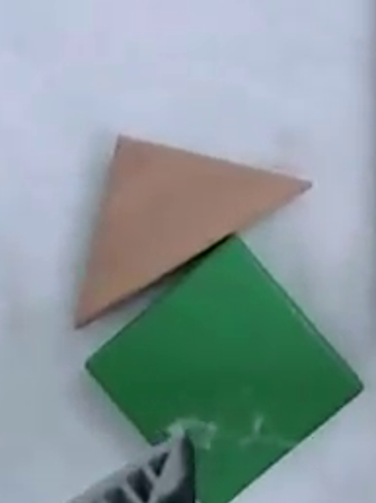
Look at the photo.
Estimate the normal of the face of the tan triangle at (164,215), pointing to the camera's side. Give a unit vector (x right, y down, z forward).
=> (-0.12, -0.02, -0.99)
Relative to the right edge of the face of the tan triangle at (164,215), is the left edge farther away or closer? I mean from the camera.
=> Farther away
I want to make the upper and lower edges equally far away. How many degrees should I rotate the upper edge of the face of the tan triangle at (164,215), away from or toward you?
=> Turn it 4° toward me
